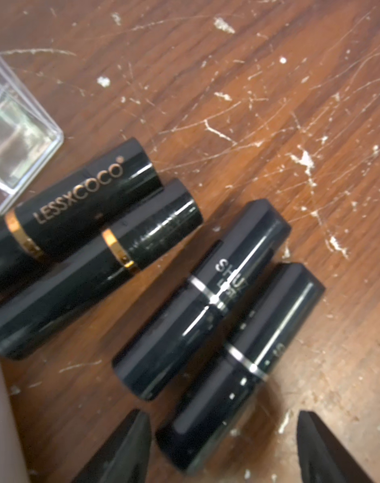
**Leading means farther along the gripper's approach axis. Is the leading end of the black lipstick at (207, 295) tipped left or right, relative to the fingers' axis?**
Right

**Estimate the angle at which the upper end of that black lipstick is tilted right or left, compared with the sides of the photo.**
39° right

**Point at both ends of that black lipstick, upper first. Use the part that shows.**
(277, 210) and (130, 389)

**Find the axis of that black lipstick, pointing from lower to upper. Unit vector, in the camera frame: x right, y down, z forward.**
(0.67, -0.73, 0.11)

